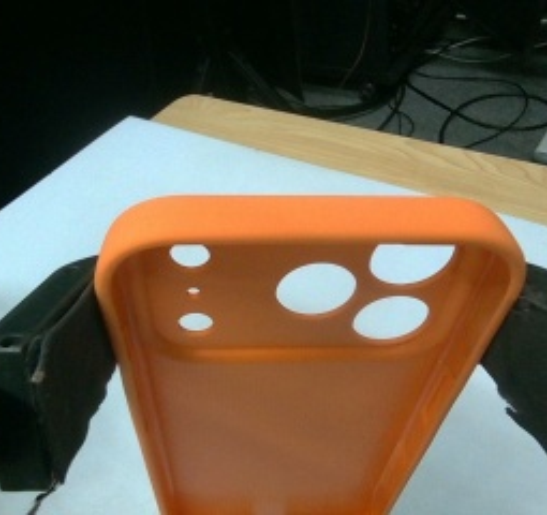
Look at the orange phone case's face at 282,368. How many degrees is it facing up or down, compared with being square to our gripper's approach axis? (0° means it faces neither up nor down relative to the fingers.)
Down by 18 degrees
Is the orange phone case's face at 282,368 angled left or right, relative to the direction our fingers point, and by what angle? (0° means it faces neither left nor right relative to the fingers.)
0 degrees
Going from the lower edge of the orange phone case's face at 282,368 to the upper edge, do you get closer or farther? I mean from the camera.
Closer
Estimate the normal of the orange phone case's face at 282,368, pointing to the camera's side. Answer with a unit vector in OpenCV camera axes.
(0.04, 0.59, -0.81)
